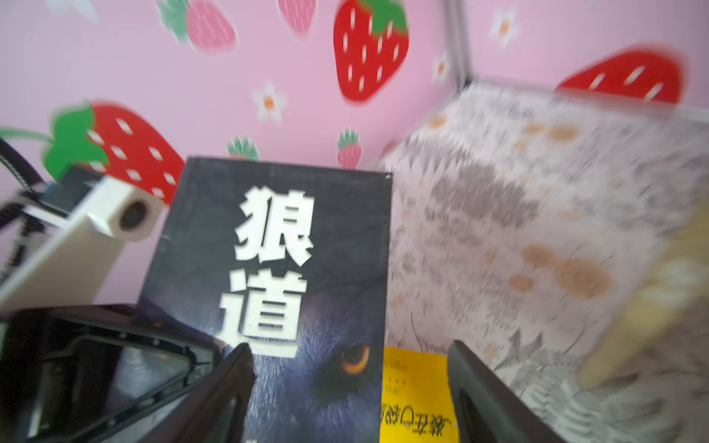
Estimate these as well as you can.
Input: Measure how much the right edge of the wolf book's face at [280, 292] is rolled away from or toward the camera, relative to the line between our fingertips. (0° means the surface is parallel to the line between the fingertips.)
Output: away by 1 degree
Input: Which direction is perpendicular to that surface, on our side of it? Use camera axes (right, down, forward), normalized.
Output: [0.04, -0.27, -0.96]
